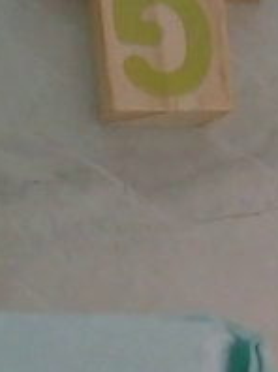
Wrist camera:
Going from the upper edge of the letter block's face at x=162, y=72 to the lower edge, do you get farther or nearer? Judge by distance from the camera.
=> nearer
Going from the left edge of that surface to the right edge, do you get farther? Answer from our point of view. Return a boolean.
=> true
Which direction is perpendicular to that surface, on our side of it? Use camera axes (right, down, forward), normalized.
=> [0.20, -0.22, -0.96]
